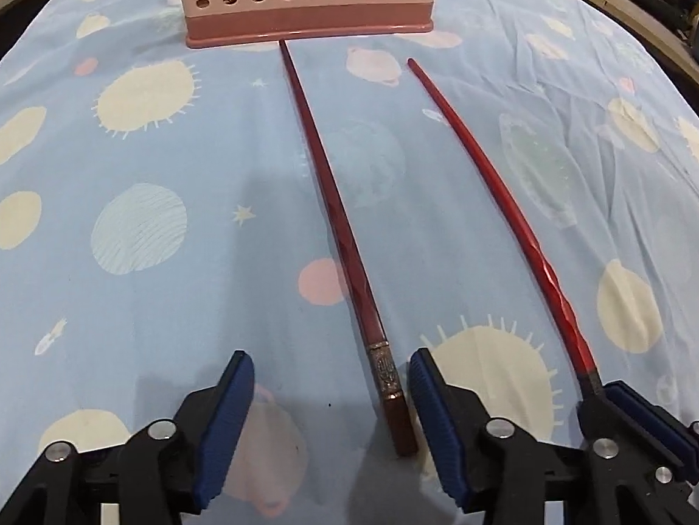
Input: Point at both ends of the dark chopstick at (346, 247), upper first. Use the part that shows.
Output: (281, 40) and (407, 456)
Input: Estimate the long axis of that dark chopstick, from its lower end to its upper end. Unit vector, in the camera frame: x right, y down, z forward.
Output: [-0.26, -0.86, 0.44]
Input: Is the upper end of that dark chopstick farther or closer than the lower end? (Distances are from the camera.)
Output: farther
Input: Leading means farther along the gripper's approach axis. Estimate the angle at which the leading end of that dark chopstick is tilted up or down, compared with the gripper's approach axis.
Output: 46 degrees up
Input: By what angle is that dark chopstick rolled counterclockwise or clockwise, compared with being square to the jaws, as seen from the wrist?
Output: 18 degrees counterclockwise
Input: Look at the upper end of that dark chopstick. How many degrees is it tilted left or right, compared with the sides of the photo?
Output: 17 degrees left
